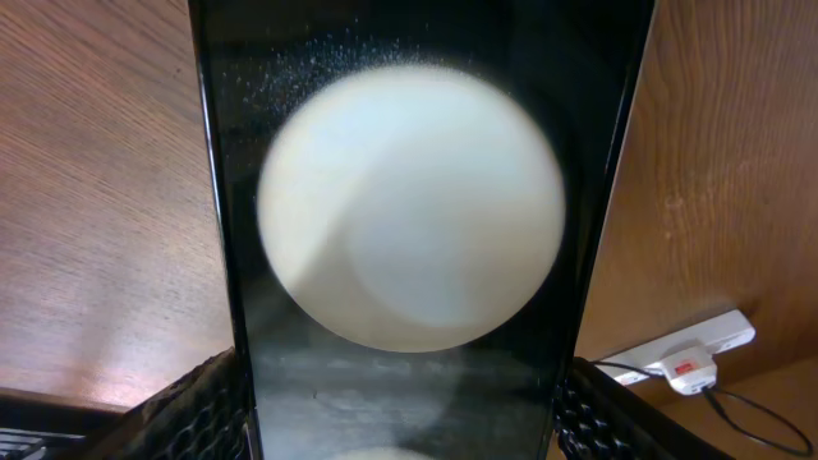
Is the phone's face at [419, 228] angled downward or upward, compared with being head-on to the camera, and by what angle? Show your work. Normal (right, down, forward): (0.00, 0.34, -0.94)
Result: downward by 20°
